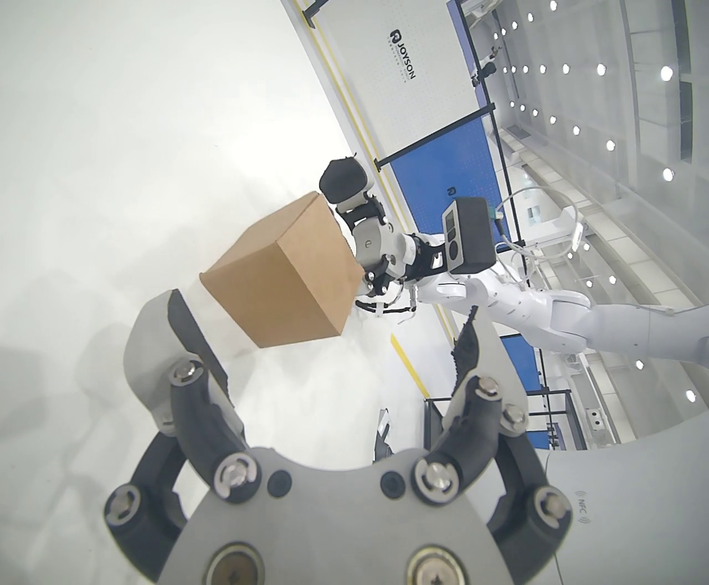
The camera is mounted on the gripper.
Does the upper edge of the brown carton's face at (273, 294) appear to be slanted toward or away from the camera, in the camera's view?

Toward

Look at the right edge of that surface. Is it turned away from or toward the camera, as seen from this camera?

Toward

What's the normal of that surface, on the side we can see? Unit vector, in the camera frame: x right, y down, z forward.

[-0.19, 0.63, -0.75]

